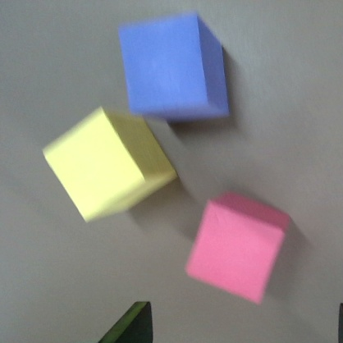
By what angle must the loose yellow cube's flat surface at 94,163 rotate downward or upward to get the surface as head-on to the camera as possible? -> turn it 5 degrees upward
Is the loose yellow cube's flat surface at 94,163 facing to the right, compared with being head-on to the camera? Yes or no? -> no
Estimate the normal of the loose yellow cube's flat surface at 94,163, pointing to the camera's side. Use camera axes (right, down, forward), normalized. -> (-0.38, 0.08, -0.92)
